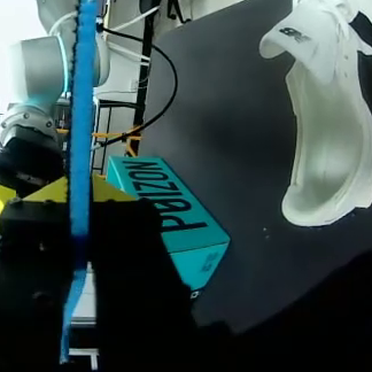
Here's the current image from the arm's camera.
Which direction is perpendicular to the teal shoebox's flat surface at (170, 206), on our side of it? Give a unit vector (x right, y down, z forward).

[0.22, -0.88, -0.43]

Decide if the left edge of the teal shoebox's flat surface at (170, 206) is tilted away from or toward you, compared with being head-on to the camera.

toward

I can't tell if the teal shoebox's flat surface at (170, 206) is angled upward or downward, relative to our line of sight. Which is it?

up

